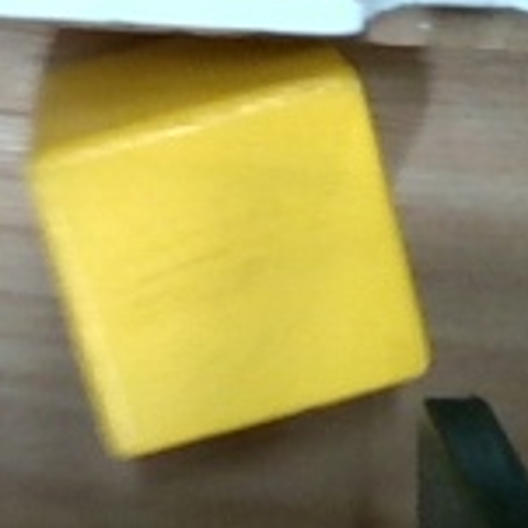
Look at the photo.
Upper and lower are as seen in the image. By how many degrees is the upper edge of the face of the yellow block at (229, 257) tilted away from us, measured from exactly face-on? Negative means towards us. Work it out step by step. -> Normal (right, down, forward): [0.11, 0.44, -0.89]
Result: -26
